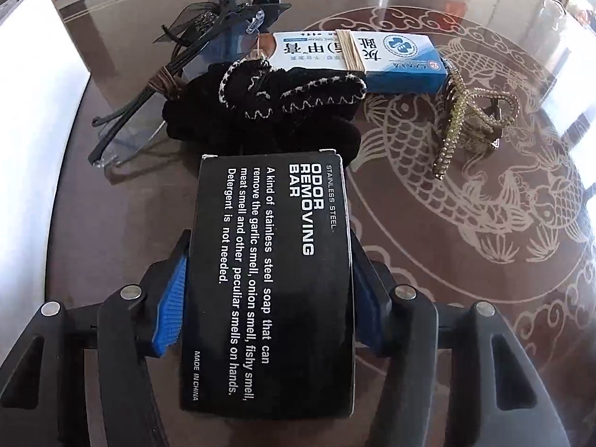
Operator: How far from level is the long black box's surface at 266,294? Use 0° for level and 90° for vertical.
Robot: 2°.
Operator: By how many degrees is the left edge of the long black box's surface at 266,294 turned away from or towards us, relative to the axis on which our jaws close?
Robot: Away from us by 7°.
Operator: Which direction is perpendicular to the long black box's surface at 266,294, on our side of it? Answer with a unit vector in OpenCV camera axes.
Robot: [0.00, -0.32, -0.95]
